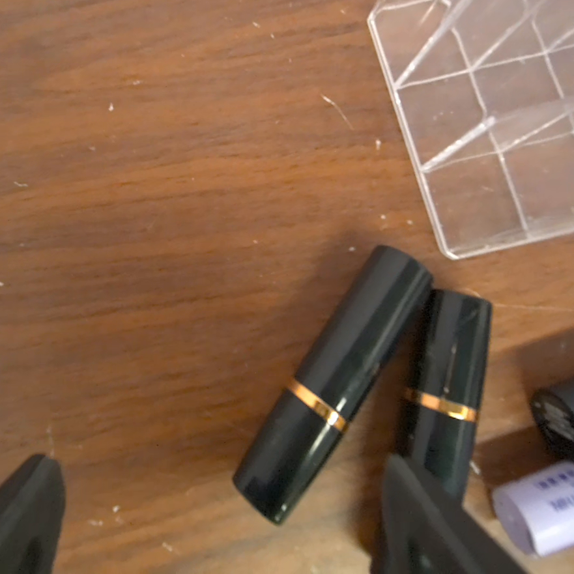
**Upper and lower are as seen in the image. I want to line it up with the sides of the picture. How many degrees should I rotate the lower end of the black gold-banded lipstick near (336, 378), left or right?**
turn it 32° right

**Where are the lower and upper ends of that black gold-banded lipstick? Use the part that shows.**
(254, 507) and (411, 257)

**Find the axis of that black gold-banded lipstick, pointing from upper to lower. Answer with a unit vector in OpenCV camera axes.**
x=-0.58, y=0.80, z=-0.16

